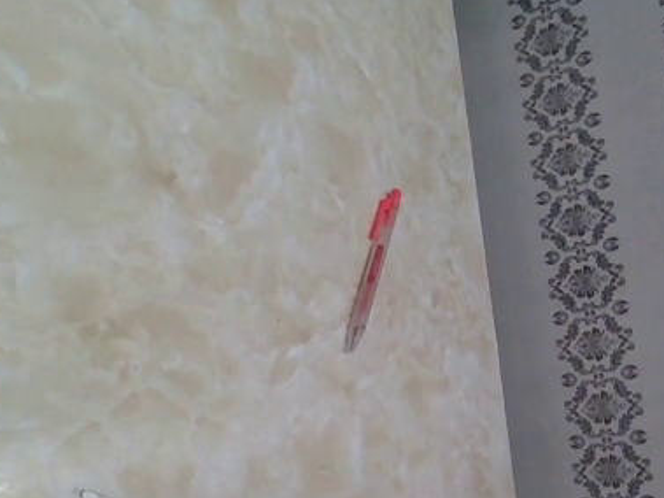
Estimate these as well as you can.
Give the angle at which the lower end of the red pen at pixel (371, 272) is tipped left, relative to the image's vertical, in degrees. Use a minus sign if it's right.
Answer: 15
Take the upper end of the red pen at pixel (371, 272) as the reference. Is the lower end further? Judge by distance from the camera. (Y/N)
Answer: N
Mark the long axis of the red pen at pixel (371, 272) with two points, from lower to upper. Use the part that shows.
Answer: (349, 352) and (393, 188)
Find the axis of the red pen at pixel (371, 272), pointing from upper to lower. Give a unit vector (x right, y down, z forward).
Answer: [-0.23, 0.73, -0.64]
